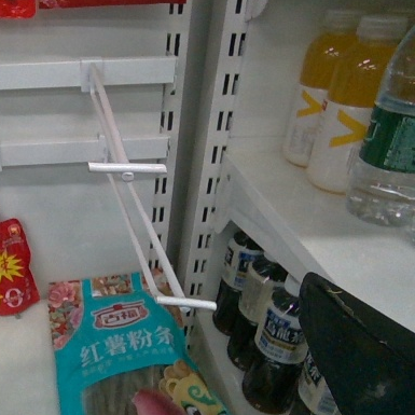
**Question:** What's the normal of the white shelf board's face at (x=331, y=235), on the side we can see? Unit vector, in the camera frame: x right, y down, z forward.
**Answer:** x=0.13, y=-0.86, z=-0.49

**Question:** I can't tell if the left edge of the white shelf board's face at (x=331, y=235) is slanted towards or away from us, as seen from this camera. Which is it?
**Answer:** towards us

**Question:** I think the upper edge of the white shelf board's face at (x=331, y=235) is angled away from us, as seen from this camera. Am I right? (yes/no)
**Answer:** yes

